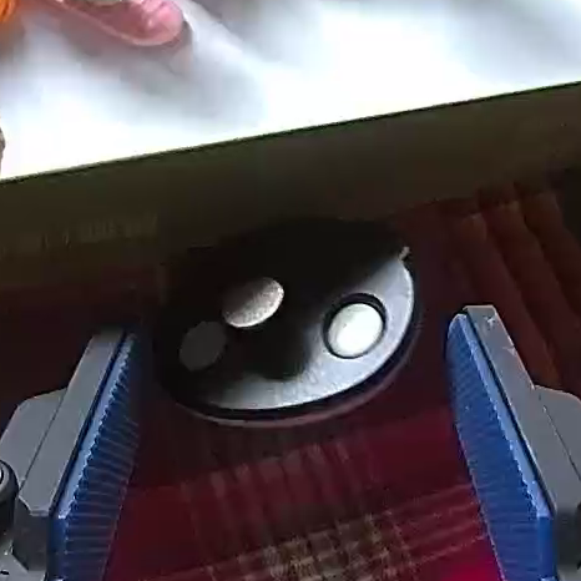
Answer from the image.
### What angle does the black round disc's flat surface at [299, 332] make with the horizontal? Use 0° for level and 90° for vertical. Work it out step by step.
Normal (right, down, forward): x=-0.25, y=-0.57, z=-0.79
Up: x=0.17, y=-0.45, z=-0.88
Result: 25 degrees.

